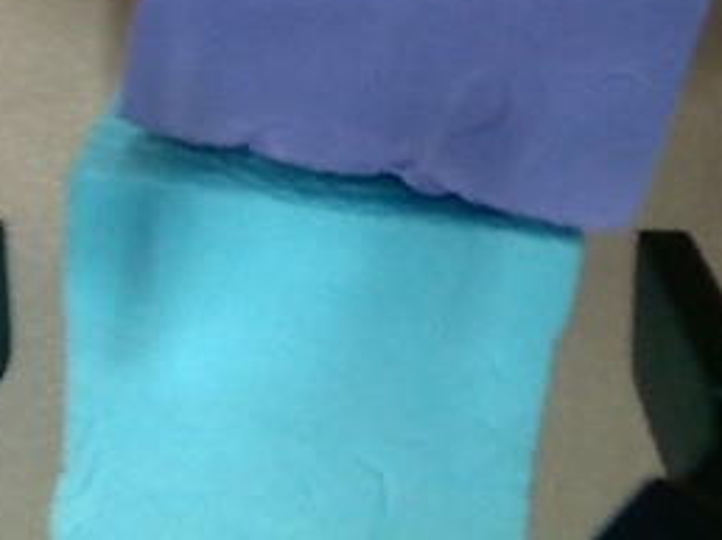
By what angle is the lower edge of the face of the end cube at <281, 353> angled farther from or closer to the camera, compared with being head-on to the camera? 37° farther.
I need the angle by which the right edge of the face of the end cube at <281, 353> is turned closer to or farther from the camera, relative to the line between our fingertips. 1° closer.
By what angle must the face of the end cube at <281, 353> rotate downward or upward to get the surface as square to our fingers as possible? Turn it 8° up.
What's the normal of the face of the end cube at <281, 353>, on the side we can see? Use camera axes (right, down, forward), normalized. (-0.04, 0.54, -0.84)
